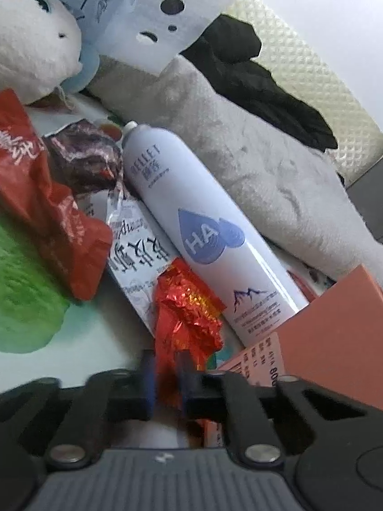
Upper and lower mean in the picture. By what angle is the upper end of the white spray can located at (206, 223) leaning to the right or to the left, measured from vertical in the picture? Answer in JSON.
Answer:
{"direction": "left", "degrees": 36}
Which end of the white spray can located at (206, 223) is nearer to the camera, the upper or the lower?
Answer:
lower
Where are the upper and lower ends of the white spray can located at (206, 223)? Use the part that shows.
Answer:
(129, 123) and (277, 327)
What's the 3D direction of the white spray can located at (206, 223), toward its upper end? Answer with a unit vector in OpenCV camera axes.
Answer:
[-0.55, -0.80, 0.24]
